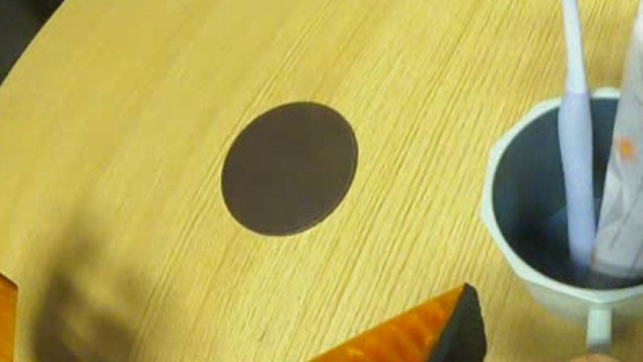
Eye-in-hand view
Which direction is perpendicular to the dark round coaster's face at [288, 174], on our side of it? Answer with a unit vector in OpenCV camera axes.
x=-0.42, y=-0.40, z=-0.82
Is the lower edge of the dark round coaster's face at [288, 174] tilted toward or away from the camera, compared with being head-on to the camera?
toward
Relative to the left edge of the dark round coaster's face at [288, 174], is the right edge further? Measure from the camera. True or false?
false
